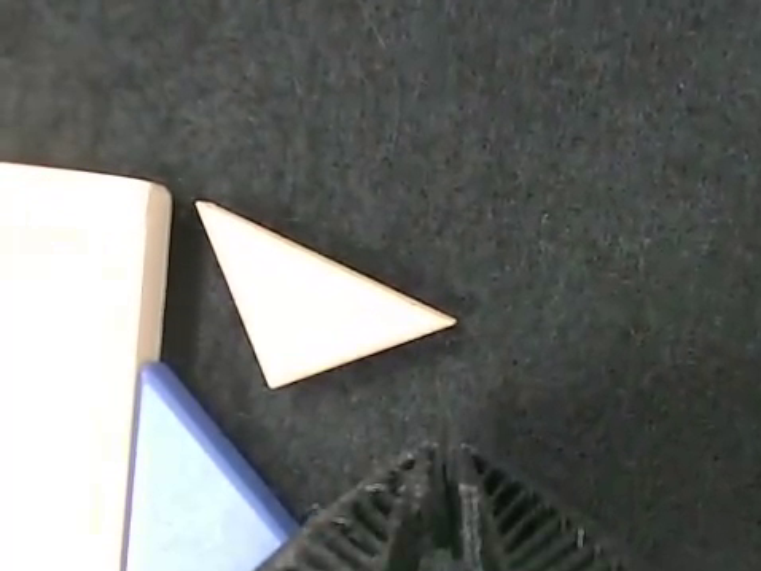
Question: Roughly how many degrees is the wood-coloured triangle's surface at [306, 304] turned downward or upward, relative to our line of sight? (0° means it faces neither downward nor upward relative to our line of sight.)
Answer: 0 degrees.

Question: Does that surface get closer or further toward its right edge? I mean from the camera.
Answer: Closer.

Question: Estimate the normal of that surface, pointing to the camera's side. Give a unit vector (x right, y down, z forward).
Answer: [-0.15, -0.03, -0.99]

